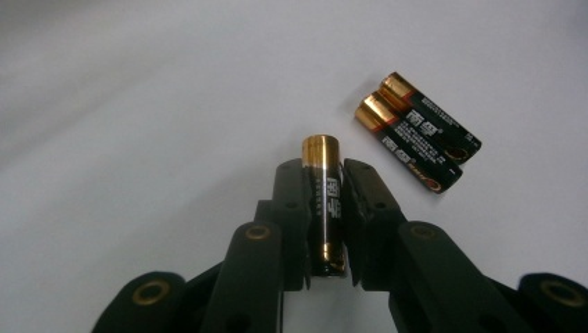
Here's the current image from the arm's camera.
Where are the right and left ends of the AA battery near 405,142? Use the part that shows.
452,184 and 360,102
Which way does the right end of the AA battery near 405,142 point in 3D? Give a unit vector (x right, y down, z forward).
(0.69, 0.70, -0.20)
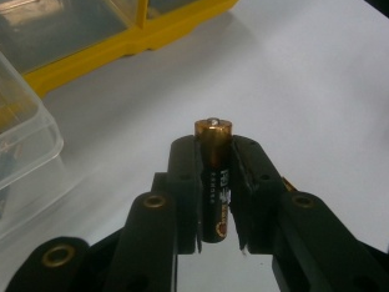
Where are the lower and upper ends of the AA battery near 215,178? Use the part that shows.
216,242 and 215,117
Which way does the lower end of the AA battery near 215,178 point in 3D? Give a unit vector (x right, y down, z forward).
(0.03, 0.96, 0.29)
